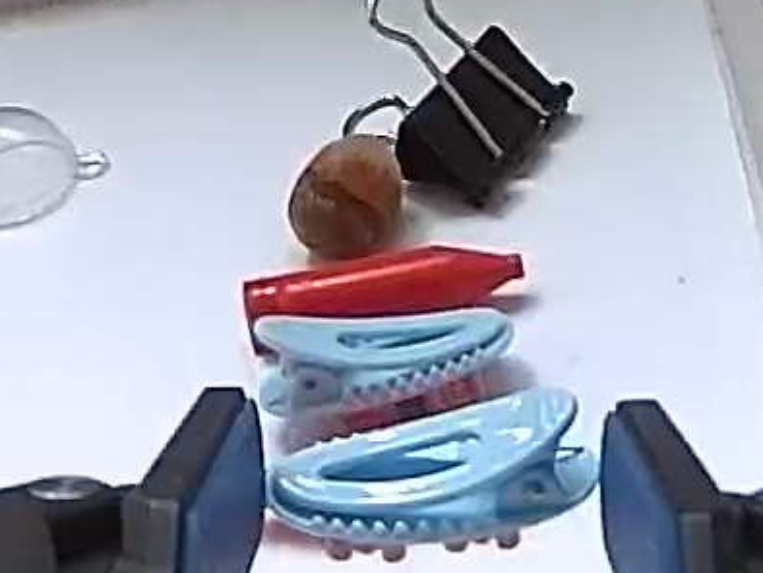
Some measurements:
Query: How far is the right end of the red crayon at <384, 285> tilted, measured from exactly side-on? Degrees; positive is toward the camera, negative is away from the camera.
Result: 2
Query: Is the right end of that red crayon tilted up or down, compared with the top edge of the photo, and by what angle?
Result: 6 degrees up.
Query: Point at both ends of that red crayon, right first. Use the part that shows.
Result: <525, 269> and <242, 300>
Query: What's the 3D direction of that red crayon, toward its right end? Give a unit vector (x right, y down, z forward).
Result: x=0.99, y=-0.11, z=-0.04
